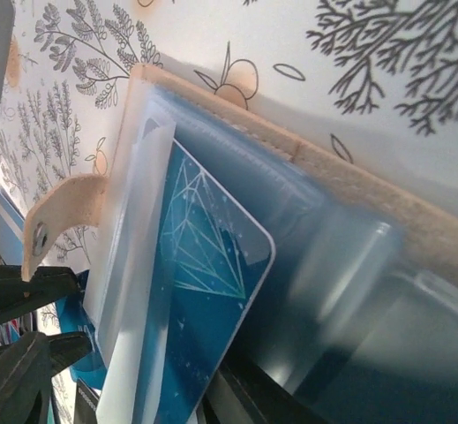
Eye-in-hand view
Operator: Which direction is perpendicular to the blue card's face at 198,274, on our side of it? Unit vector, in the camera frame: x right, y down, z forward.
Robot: x=-0.68, y=0.08, z=-0.73
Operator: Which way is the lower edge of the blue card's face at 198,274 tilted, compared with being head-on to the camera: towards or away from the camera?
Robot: away
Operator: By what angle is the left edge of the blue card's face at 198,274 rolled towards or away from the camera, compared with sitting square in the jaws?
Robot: away by 57 degrees
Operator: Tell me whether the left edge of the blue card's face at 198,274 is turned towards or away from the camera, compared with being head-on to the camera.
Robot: away
